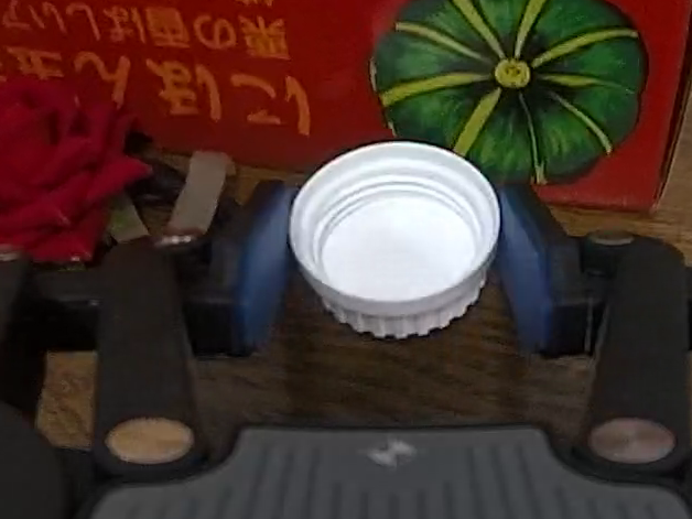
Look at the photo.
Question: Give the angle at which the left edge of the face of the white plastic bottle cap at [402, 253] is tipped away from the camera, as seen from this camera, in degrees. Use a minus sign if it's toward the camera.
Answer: 4

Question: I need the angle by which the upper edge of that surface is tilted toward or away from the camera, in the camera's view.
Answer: Away from the camera by 32 degrees.

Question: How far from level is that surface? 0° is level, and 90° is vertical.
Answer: 9 degrees.

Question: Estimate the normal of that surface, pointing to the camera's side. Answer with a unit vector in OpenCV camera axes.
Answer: (-0.12, -0.52, -0.85)

